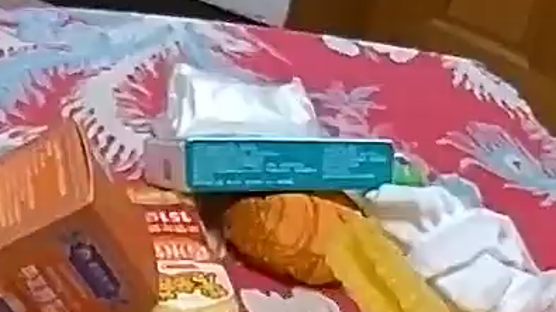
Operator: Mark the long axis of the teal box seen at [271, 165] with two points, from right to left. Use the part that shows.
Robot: [395, 165] and [146, 166]
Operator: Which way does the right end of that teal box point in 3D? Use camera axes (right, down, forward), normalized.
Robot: [0.90, -0.01, 0.43]
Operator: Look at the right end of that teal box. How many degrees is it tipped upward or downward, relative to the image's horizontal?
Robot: 0 degrees
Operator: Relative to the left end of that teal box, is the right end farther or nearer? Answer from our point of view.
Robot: farther
